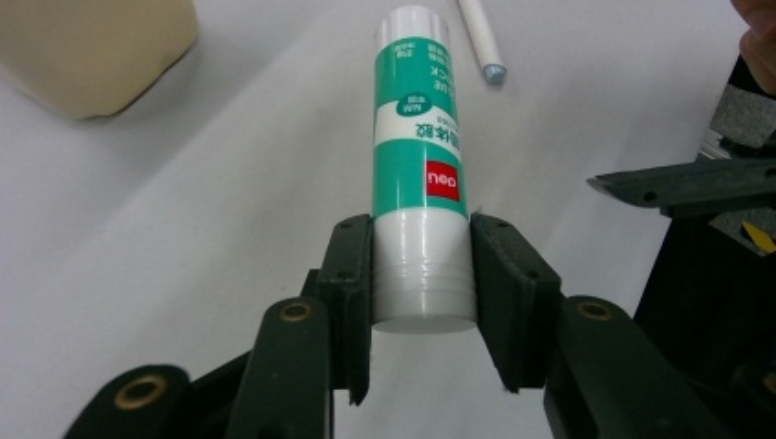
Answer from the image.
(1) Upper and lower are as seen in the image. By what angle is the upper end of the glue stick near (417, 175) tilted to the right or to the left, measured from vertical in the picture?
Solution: To the left by 1°
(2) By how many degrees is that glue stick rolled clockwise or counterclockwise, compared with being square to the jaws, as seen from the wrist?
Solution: 0°
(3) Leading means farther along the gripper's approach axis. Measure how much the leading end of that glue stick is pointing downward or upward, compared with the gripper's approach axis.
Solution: Upward by 48°
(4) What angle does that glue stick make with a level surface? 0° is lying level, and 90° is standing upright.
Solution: 3°
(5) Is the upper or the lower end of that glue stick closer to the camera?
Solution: The lower end
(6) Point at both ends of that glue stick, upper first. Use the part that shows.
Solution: (413, 5) and (420, 332)
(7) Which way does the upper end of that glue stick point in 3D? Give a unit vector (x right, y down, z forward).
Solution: x=0.01, y=-0.92, z=0.39
